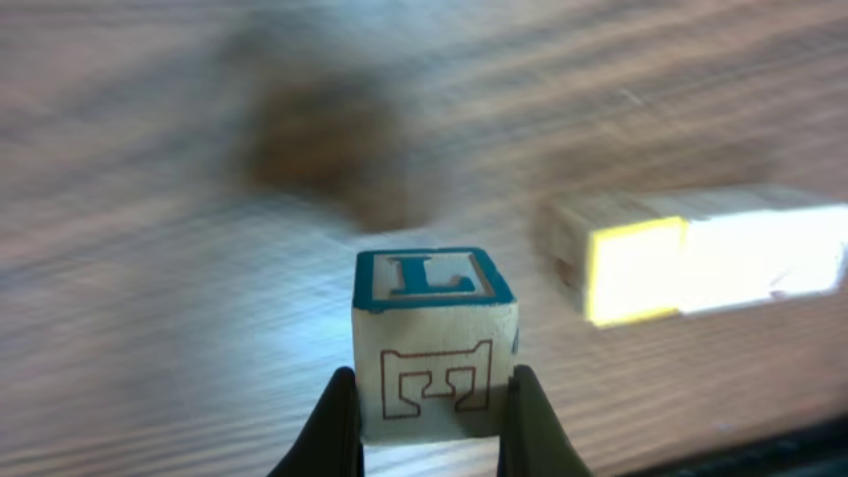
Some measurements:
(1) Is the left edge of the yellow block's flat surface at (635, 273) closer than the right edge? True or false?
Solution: true
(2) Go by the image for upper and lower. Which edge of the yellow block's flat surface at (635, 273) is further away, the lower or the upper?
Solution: the lower edge
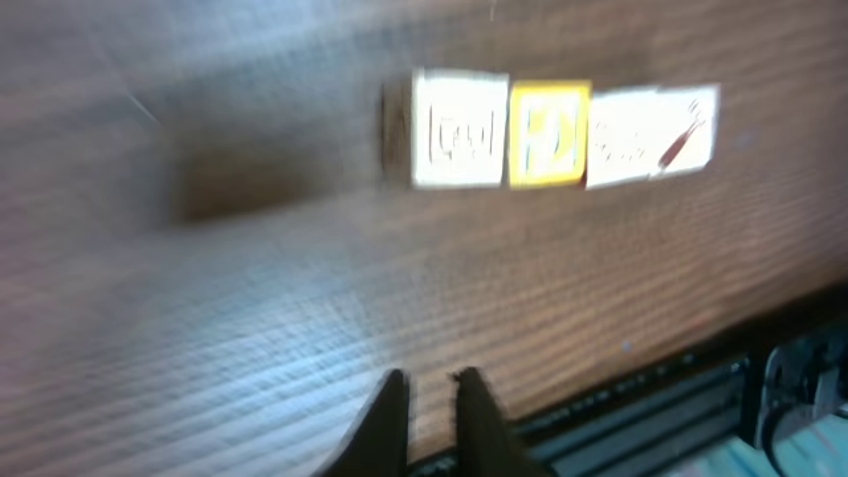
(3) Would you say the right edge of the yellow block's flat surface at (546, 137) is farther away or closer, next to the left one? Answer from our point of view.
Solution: farther away
